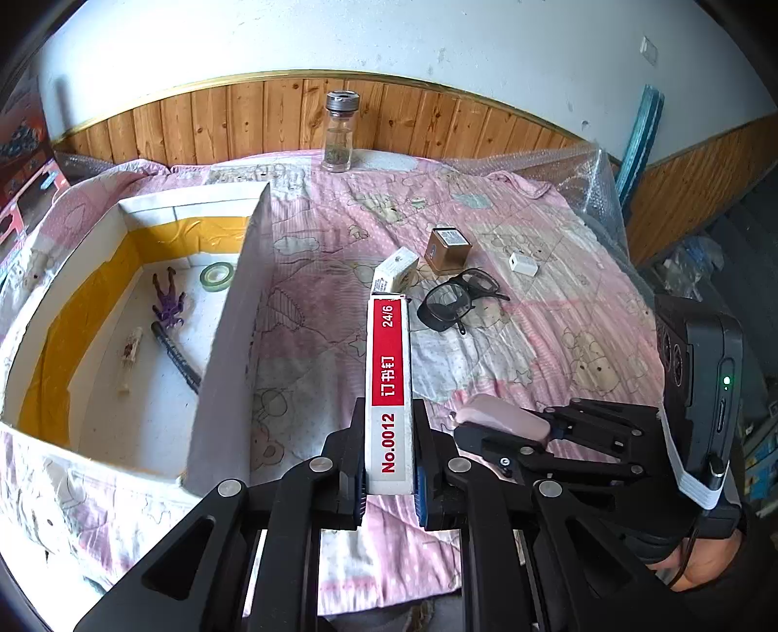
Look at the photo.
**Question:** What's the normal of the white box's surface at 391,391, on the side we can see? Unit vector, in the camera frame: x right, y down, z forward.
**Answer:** (-0.10, -0.56, -0.82)

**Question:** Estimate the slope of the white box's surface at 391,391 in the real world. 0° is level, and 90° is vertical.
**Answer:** 17°

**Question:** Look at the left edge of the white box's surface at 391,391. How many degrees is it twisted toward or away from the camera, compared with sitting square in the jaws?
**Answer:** away by 7°

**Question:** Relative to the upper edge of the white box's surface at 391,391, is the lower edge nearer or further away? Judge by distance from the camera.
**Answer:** nearer

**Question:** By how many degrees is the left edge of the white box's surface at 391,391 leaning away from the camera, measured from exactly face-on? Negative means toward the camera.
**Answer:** 6

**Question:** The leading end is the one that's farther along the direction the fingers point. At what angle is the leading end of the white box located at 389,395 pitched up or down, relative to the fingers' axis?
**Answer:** up by 43°

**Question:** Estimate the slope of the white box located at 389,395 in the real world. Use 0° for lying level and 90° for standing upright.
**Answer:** 7°

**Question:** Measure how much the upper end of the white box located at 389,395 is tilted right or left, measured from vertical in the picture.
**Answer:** 0°

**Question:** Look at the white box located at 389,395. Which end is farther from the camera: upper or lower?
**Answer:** upper

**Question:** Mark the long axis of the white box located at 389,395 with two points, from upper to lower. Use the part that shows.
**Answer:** 389,294 and 388,494

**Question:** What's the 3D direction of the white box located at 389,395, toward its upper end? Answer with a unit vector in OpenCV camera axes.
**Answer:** (0.00, -0.83, 0.56)

